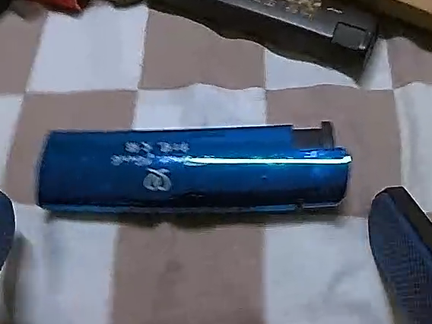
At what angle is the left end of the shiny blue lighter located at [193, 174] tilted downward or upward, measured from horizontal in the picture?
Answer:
0°.
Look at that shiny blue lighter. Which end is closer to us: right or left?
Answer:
The right end.
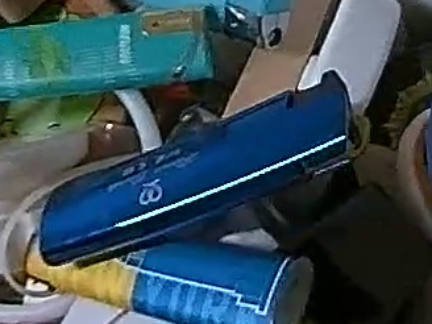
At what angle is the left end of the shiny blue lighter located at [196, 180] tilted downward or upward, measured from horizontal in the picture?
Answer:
23° downward.
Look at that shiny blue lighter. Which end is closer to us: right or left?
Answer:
The right end.
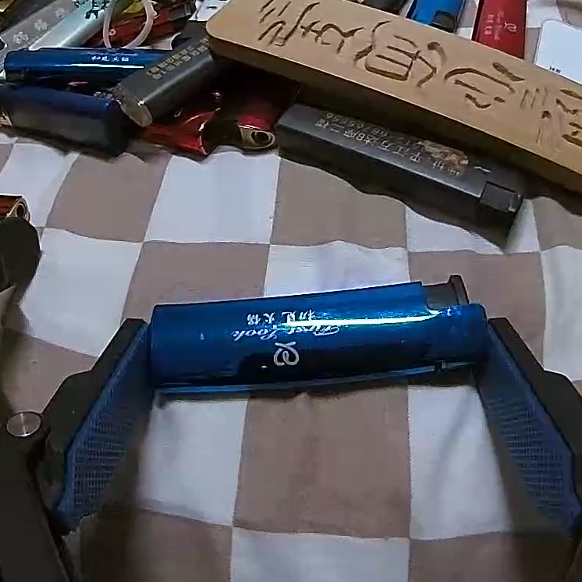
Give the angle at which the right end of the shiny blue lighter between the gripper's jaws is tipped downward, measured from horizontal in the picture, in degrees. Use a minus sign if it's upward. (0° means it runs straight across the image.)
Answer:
-6
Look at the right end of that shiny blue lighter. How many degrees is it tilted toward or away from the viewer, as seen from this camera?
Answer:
3° toward the viewer.
